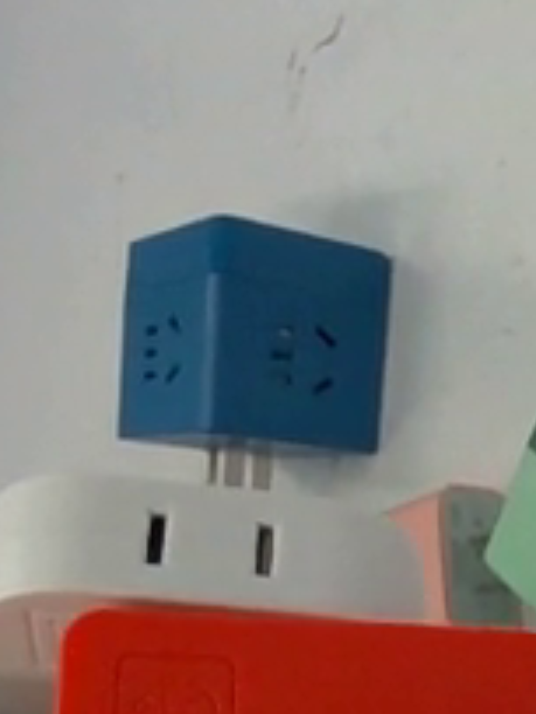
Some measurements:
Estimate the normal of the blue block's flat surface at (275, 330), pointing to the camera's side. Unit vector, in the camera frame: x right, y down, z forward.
(0.49, -0.05, -0.87)

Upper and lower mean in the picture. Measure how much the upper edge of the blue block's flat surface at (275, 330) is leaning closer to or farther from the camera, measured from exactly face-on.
4° farther from the camera

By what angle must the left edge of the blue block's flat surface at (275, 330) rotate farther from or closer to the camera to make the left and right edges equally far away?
turn it 30° farther from the camera

